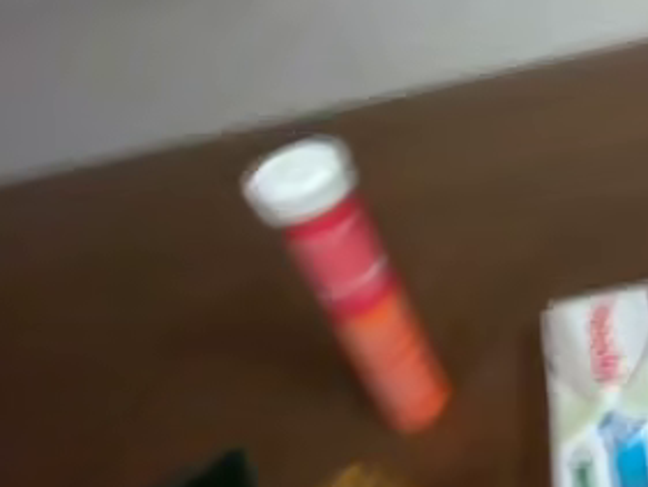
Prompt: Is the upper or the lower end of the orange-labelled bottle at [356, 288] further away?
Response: lower

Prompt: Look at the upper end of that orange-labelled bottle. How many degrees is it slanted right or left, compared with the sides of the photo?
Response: left by 28°

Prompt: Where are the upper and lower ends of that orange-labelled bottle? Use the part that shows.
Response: [282, 147] and [429, 424]

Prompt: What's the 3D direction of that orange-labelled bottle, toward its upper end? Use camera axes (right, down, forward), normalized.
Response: (-0.37, -0.72, -0.58)

